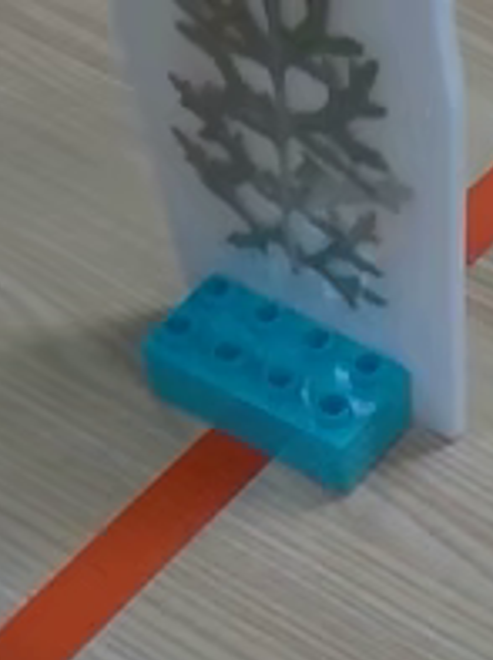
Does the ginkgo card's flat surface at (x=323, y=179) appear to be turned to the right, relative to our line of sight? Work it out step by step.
Normal (right, down, forward): [-0.49, 0.67, -0.56]
Result: no
